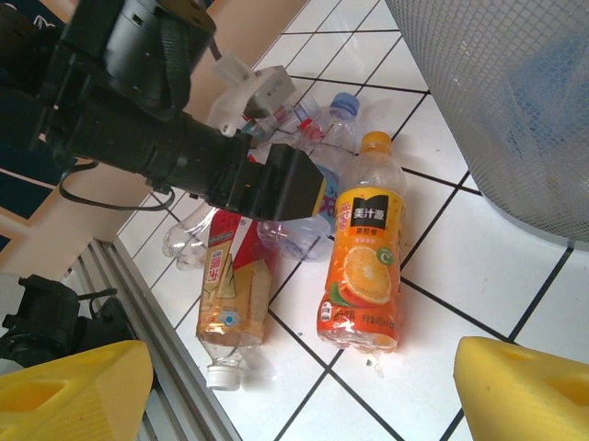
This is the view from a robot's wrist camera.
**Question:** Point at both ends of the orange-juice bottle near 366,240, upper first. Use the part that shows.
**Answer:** 377,131 and 354,350

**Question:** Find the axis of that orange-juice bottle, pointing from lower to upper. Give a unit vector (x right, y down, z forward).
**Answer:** (0.19, -0.85, 0.49)

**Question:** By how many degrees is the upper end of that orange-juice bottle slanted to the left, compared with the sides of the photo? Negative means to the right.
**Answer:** -6

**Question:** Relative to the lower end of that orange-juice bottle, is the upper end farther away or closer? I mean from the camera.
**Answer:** Farther away

